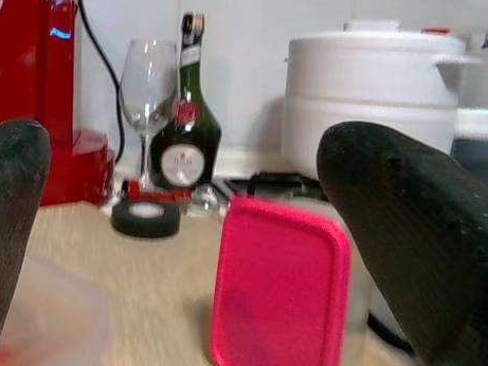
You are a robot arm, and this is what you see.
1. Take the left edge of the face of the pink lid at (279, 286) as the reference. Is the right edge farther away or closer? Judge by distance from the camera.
closer
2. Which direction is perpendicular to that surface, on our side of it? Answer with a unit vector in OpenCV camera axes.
(-0.53, 0.07, -0.84)
